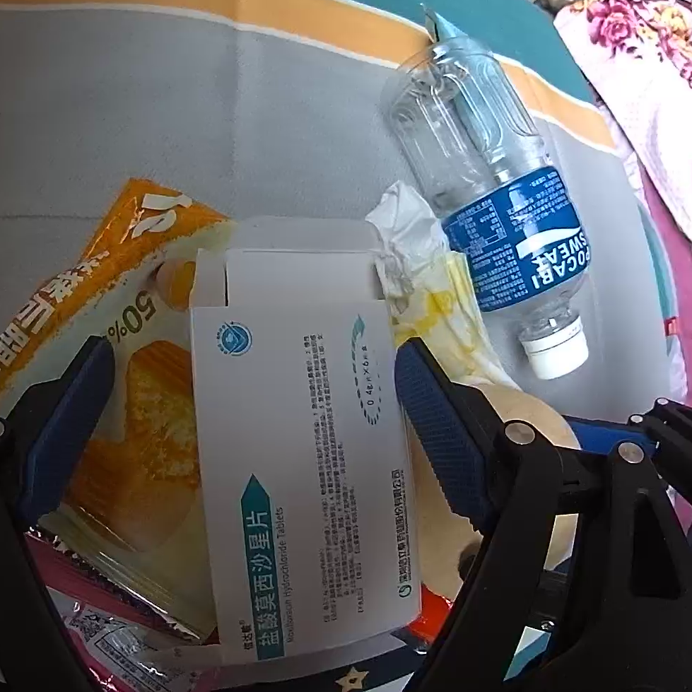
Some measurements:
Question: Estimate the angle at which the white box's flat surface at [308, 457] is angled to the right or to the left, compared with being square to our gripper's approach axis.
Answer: 14° to the right

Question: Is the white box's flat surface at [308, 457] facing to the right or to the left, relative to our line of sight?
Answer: to the right

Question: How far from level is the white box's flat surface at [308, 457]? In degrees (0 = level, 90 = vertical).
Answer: 6°

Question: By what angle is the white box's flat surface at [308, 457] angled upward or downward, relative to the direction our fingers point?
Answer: 40° upward

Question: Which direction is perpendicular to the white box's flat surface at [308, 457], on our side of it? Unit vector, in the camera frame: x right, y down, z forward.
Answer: (0.40, -0.17, -0.90)

